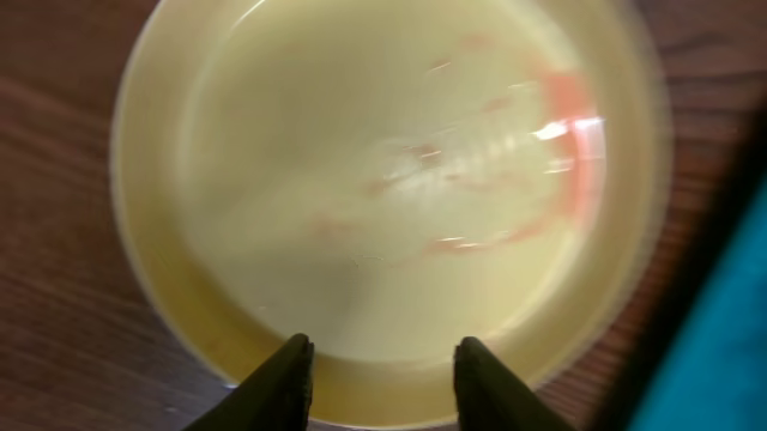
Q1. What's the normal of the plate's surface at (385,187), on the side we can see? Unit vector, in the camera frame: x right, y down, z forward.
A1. x=0.06, y=0.18, z=-0.98

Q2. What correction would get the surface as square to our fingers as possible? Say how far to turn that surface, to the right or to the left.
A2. Turn it to the left by 4°.

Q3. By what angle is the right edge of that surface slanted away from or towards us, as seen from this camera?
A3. Away from us by 4°.

